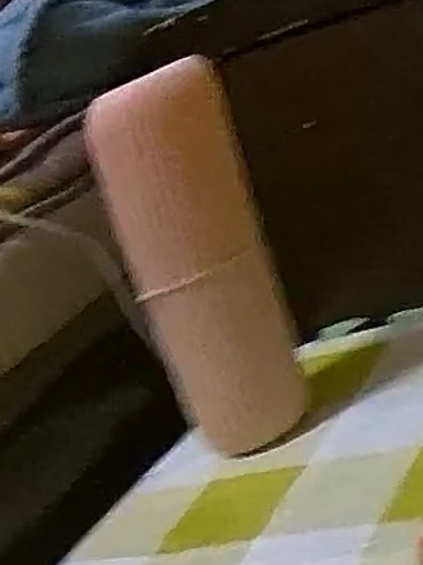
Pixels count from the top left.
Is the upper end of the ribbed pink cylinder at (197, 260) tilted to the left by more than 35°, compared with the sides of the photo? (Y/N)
N
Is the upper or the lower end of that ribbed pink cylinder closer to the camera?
the upper end
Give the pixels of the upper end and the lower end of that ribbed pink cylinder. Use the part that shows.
(148, 73) and (260, 447)
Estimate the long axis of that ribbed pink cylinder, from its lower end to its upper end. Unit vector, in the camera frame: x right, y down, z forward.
(-0.34, -0.91, -0.22)
